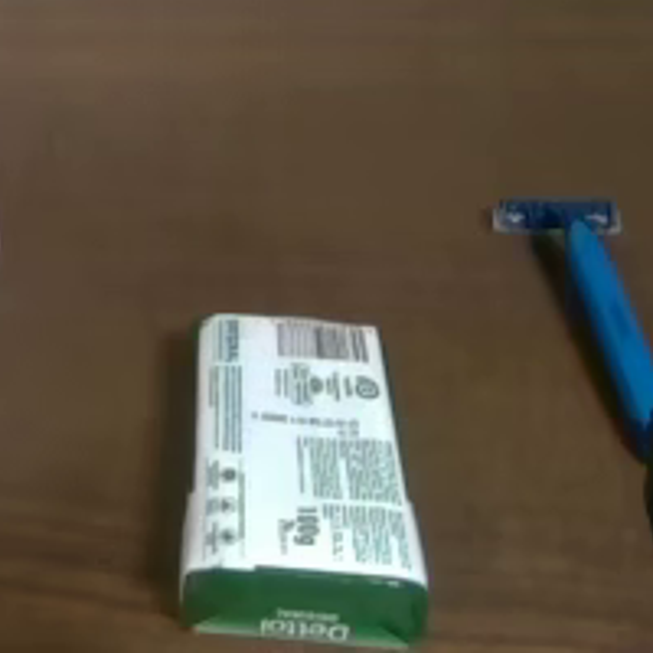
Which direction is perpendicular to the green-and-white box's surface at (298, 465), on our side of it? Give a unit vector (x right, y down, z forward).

(0.09, -0.74, -0.67)

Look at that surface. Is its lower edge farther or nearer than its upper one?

Nearer

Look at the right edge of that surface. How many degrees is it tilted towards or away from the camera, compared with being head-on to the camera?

Away from the camera by 6°

